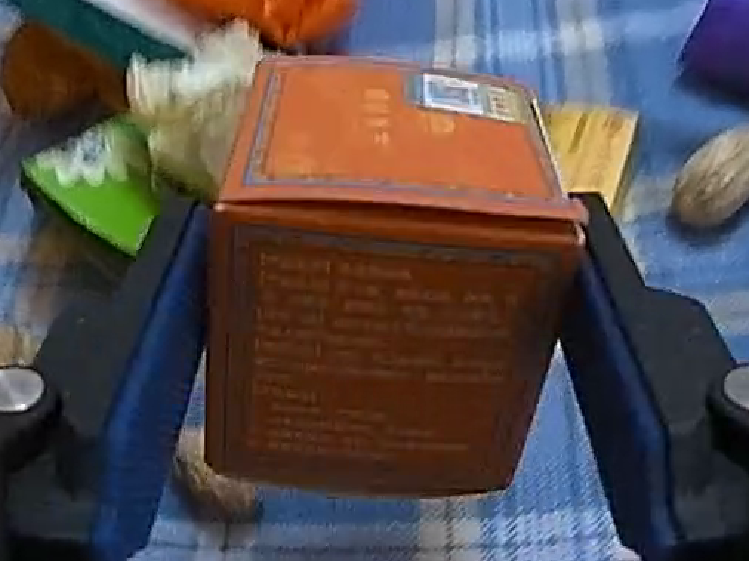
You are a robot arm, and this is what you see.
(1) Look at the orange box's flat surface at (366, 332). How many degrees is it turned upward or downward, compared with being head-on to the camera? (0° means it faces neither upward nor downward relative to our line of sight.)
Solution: 36 degrees down
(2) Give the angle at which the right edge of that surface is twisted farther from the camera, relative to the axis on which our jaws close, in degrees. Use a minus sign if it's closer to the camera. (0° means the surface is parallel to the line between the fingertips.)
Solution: 0
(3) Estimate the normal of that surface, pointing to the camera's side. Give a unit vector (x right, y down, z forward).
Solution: x=0.00, y=0.55, z=-0.84
